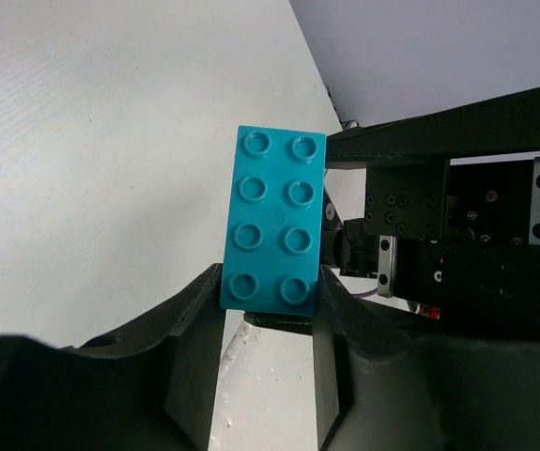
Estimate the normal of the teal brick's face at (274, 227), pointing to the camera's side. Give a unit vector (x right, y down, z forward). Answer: x=-0.04, y=-0.18, z=-0.98
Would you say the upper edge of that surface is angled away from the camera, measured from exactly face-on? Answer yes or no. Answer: Yes
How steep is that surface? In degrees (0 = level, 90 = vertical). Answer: 54 degrees
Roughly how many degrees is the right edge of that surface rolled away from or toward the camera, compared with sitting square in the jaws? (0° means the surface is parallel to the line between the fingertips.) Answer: Toward by 1 degree
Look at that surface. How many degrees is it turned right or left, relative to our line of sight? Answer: Left by 2 degrees
